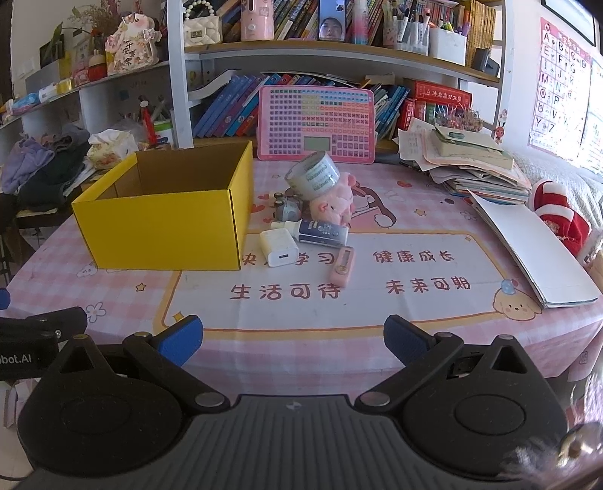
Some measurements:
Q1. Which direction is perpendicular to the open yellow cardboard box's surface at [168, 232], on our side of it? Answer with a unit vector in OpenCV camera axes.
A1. x=0.06, y=0.60, z=-0.80

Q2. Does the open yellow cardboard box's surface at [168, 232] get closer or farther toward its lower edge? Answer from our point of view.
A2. Farther

